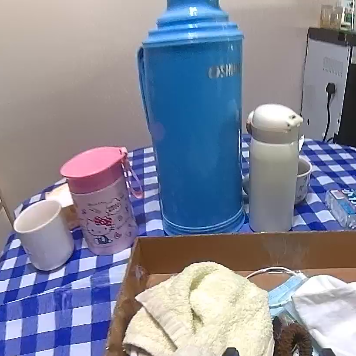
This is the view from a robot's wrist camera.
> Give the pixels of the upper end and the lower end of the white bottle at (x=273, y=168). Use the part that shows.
(x=278, y=103) and (x=269, y=232)
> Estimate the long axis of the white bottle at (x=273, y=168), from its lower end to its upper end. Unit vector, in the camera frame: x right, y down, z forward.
x=-0.12, y=-0.88, z=-0.47
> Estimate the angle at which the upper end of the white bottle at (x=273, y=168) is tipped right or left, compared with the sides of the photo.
4° right
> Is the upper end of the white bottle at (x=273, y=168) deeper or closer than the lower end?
Closer
